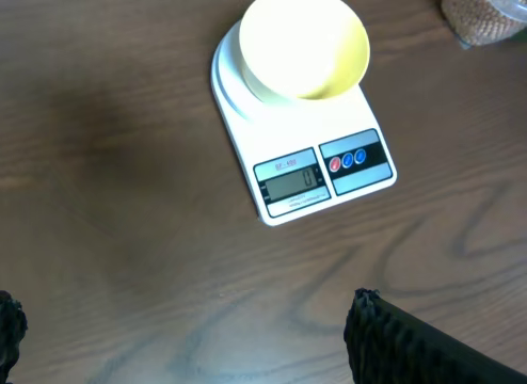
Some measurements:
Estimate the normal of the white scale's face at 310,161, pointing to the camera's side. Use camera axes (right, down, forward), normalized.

[0.30, -0.16, -0.94]

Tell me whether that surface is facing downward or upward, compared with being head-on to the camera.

up

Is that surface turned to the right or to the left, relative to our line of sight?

right

